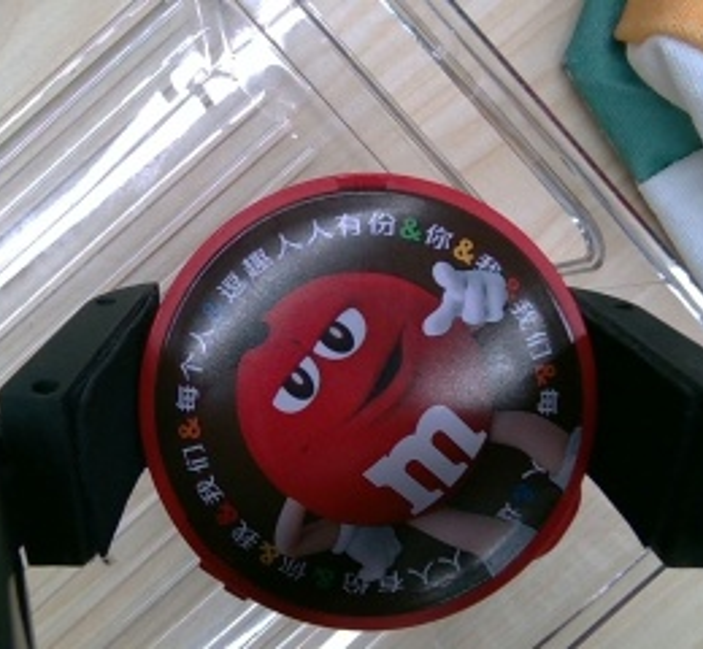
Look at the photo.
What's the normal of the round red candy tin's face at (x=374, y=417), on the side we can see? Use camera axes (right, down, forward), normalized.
x=0.04, y=0.00, z=-1.00
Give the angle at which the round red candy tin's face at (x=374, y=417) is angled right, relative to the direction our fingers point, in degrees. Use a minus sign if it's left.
-1
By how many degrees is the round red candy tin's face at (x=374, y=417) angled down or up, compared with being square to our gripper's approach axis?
up by 17 deg
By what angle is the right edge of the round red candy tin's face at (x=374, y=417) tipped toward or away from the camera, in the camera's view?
away by 4 deg
